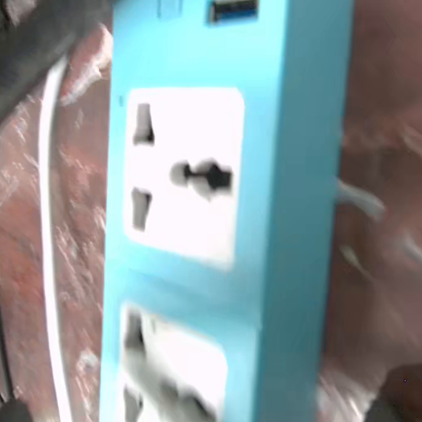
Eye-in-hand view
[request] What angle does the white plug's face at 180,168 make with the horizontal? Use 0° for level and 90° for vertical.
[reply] 3 deg
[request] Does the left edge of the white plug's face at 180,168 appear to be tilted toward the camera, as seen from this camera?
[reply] no
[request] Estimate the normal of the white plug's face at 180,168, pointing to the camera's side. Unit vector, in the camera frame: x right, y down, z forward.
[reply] [-0.57, 0.09, -0.82]
